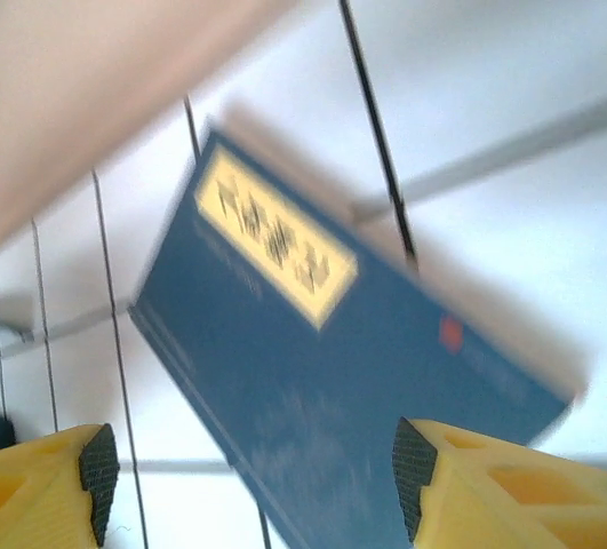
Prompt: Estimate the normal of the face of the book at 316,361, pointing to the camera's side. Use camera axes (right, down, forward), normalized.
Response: (-0.56, 0.00, -0.83)

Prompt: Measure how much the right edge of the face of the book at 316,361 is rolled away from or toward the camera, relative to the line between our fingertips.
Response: 41° toward.

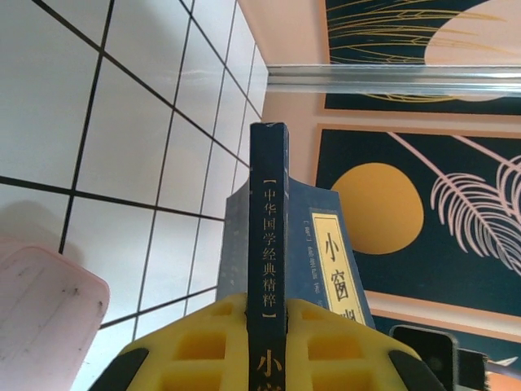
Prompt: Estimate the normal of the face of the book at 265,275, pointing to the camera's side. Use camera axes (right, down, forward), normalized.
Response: (0.00, -0.18, -0.98)

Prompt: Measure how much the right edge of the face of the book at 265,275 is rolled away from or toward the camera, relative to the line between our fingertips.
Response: 0°.

